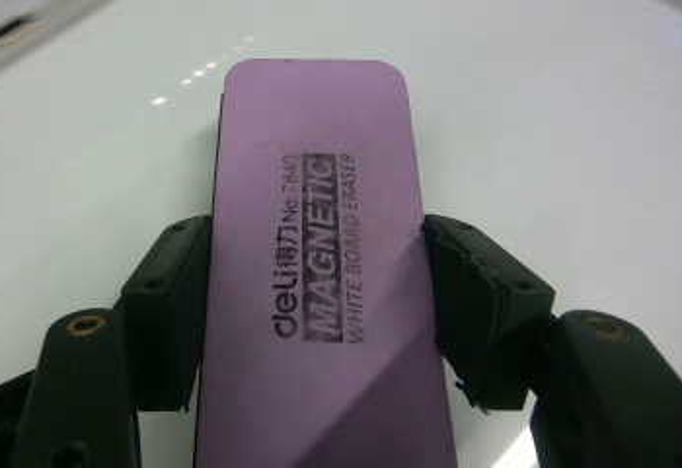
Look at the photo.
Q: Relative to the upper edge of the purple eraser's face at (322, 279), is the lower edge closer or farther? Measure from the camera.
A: closer
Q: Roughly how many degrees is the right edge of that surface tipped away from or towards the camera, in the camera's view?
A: away by 8 deg
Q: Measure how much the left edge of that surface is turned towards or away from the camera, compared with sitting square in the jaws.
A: towards by 1 deg
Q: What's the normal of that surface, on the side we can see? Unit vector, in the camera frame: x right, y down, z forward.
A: (0.17, -0.37, -0.91)
